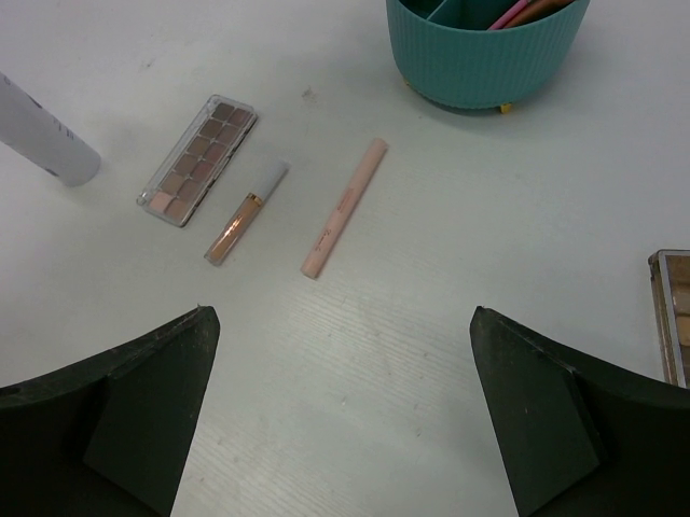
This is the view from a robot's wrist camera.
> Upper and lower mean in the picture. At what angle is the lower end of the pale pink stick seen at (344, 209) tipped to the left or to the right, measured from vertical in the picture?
29 degrees to the left.
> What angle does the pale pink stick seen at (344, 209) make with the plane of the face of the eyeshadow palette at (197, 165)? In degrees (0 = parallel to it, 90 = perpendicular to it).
0 degrees.
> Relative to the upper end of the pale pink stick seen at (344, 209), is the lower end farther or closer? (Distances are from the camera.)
Closer.
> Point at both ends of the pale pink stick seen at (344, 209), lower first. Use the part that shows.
(306, 276) and (382, 140)
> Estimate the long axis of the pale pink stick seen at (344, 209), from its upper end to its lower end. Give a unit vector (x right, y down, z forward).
x=-0.46, y=0.85, z=-0.25
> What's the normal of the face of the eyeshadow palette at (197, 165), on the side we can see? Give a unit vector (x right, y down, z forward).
x=-0.19, y=-0.36, z=-0.91
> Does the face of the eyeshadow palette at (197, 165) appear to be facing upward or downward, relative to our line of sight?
Upward.
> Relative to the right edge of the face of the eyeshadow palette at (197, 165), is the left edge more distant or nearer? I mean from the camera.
More distant.
